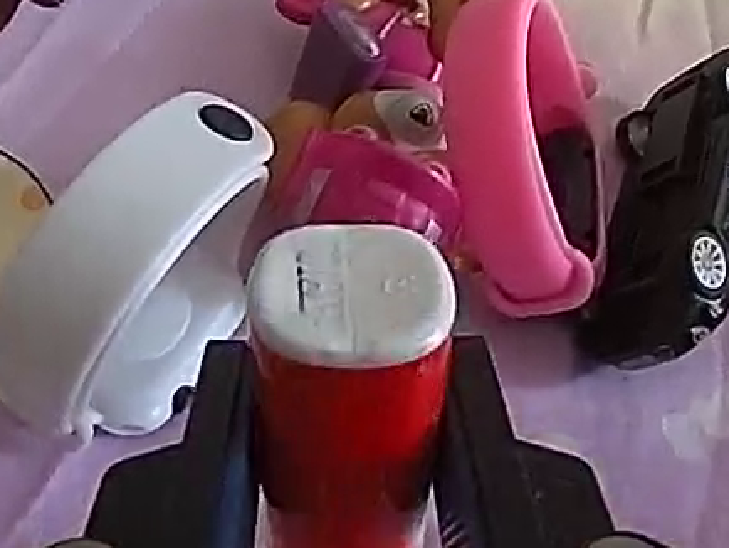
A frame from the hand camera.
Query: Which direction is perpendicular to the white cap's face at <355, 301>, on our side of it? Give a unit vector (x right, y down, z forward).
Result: (0.10, -0.63, -0.77)
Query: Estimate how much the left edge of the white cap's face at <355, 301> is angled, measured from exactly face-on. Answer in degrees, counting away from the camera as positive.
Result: -7
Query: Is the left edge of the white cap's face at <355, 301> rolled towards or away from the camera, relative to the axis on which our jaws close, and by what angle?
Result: towards the camera by 4 degrees
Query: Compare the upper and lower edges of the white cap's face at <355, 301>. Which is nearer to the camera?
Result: the lower edge
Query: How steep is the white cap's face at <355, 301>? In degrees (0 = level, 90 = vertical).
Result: 13 degrees
